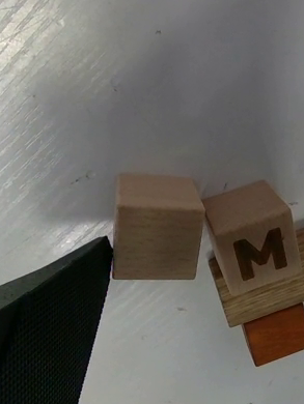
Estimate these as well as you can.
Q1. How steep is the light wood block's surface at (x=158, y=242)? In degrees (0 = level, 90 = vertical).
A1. 2 deg

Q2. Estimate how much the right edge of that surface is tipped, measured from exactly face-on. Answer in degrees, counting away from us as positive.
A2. 6

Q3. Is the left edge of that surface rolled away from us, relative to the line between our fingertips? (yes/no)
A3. no

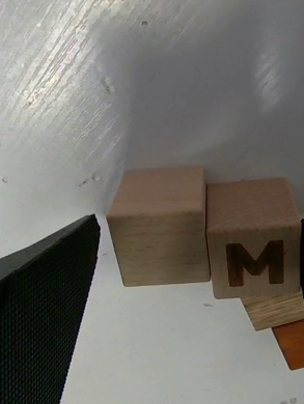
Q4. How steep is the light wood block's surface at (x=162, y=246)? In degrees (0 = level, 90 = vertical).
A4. 4 deg

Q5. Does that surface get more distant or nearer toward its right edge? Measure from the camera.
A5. nearer

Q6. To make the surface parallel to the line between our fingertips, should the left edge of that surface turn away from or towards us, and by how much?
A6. turn it 3 deg towards us

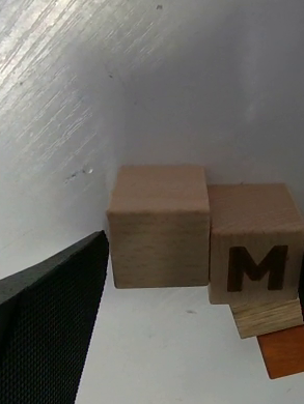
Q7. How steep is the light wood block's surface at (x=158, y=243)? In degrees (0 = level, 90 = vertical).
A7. 5 deg

